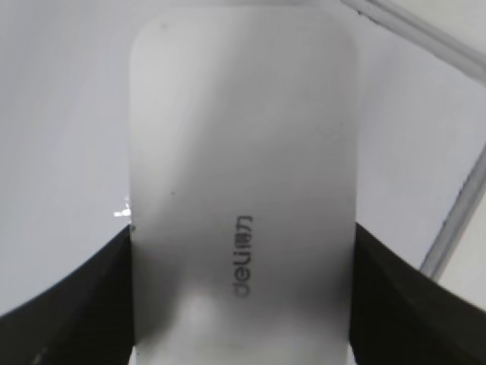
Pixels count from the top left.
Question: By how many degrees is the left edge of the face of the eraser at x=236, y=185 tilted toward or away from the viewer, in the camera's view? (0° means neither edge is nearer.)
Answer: 1 degree away

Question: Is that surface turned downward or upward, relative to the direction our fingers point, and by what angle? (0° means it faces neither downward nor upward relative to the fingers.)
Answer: 19 degrees up

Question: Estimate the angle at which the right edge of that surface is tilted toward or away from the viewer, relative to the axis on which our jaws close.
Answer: 2 degrees toward

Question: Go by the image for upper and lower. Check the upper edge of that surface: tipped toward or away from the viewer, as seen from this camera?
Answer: toward

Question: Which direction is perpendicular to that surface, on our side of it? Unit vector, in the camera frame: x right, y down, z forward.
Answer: x=0.00, y=0.14, z=-0.99

